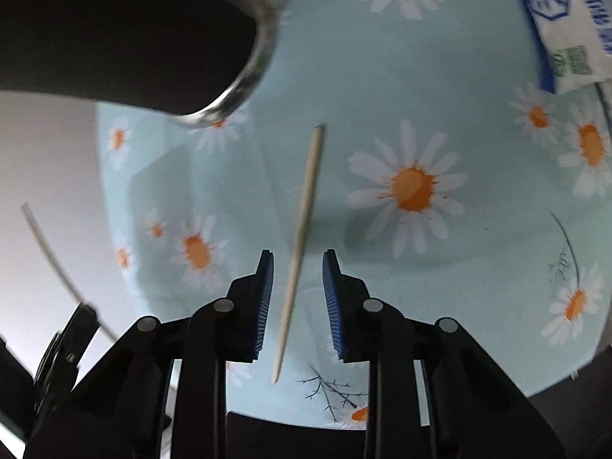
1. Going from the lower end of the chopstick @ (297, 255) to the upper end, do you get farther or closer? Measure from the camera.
closer
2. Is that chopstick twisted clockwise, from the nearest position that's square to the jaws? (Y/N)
Y
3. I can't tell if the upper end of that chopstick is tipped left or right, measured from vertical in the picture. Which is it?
right
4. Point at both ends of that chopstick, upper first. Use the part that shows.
(319, 124) and (274, 384)
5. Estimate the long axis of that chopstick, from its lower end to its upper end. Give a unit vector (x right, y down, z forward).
x=0.16, y=-0.95, z=-0.27
